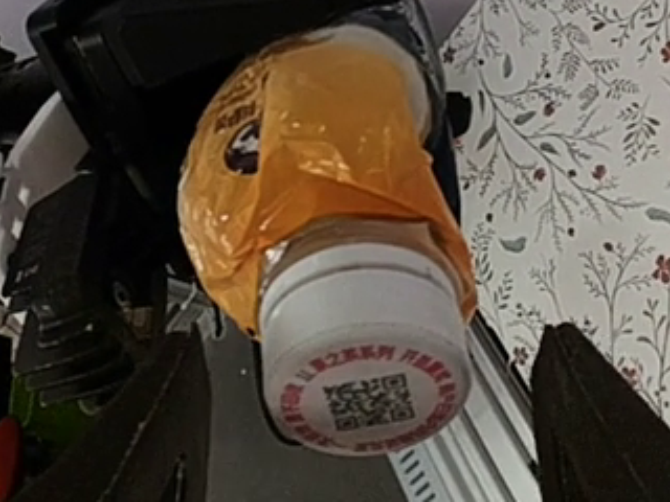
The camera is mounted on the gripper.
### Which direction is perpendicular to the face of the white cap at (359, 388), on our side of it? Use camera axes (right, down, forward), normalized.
[0.01, 0.61, -0.79]

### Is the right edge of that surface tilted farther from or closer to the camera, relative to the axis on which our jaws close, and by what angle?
Farther by 2°.

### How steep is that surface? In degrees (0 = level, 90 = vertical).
73°.

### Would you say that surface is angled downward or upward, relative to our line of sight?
Down.

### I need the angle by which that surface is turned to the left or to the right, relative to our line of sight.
Right by 3°.

